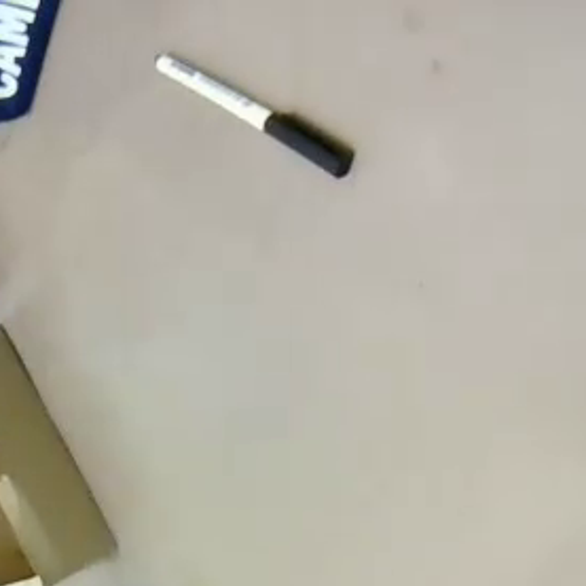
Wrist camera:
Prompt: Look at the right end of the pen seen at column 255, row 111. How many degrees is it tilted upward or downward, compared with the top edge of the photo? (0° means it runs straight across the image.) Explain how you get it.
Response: Ends: right column 351, row 169; left column 156, row 58
Result: Down by 30 degrees.

